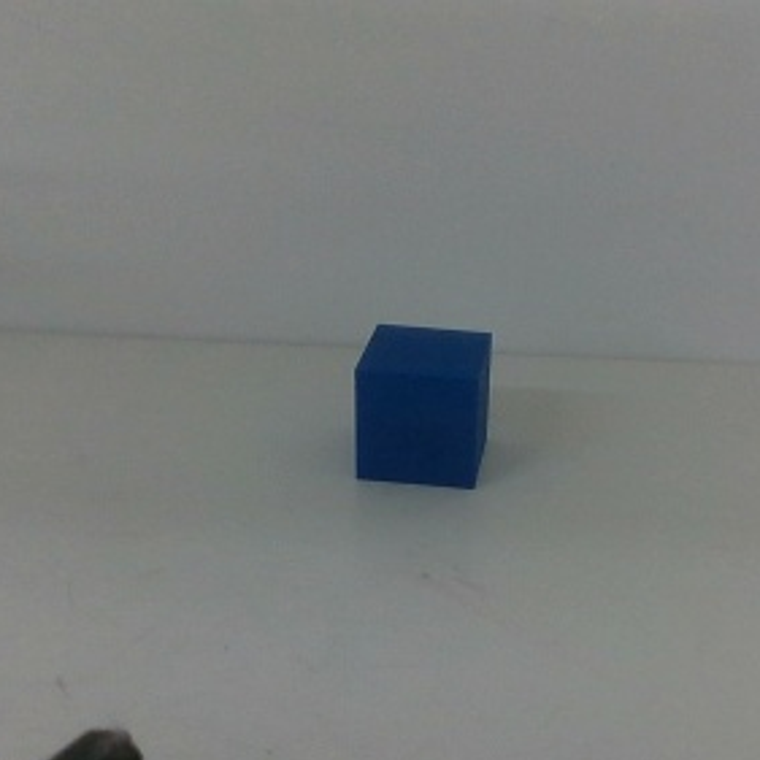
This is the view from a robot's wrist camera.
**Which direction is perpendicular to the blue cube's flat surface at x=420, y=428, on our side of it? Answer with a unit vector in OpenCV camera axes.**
(-0.20, 0.54, -0.82)

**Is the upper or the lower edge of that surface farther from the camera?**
The lower edge

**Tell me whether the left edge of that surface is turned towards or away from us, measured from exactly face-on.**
Away from us

